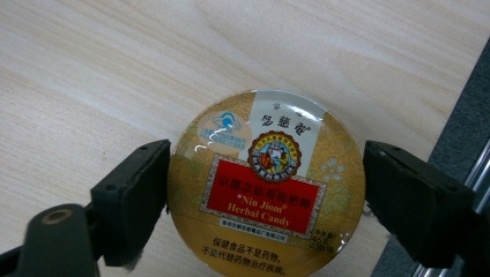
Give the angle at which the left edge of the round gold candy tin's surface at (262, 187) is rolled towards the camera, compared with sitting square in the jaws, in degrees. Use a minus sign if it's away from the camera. 0
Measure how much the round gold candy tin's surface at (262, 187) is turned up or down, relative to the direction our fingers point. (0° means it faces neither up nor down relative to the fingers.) up by 14 degrees
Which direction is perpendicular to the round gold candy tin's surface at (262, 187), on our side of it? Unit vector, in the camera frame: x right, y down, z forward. (0.00, 0.07, -1.00)
